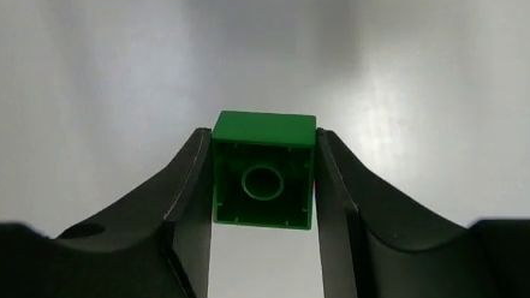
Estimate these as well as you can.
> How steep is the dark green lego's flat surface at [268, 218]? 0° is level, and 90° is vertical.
7 degrees
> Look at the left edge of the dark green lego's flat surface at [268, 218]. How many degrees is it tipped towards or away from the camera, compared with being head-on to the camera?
0 degrees
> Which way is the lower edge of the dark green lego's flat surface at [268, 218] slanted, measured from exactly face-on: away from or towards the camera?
away
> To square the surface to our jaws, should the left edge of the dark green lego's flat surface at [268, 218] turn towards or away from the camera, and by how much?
0 degrees
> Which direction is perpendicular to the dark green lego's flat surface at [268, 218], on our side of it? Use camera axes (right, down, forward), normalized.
x=-0.01, y=0.36, z=-0.93
